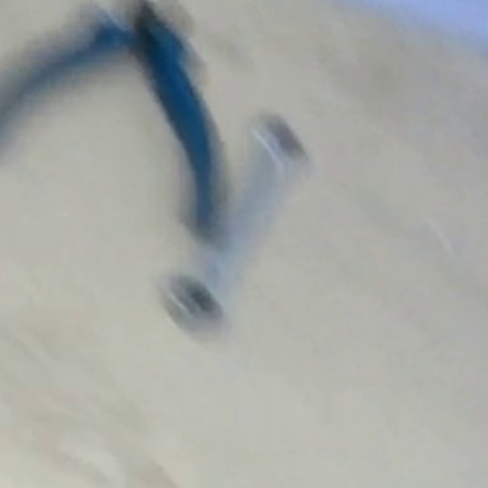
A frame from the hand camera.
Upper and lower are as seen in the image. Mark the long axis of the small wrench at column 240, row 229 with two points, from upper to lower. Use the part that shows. column 299, row 126 and column 183, row 328
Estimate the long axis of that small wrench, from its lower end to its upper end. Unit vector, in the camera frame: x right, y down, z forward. x=0.30, y=-0.60, z=0.74
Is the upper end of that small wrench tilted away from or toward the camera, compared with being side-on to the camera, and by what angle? Away from the camera by 49 deg
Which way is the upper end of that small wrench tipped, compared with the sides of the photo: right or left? Right
